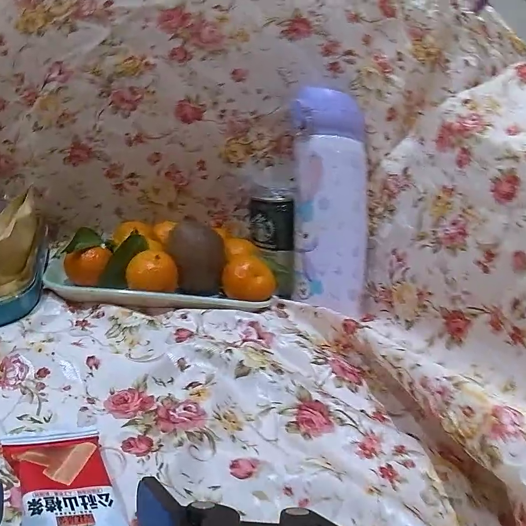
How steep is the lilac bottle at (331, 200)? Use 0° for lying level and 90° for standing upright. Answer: 74 degrees
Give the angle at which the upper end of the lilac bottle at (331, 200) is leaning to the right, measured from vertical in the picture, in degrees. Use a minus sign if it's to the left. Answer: -2
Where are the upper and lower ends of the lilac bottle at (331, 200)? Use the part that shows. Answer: (321, 87) and (329, 313)
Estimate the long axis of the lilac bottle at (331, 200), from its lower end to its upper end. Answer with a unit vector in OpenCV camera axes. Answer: (0.03, -0.99, -0.10)
